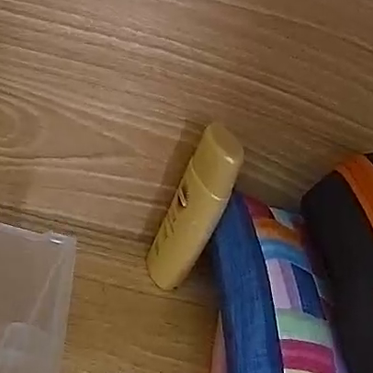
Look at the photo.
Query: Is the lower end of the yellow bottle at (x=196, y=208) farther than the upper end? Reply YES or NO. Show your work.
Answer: Ends: lower (x=158, y=286); upper (x=229, y=128)
Axis, upper to lower (right, down, forward): x=-0.37, y=0.81, z=0.46
Result: YES
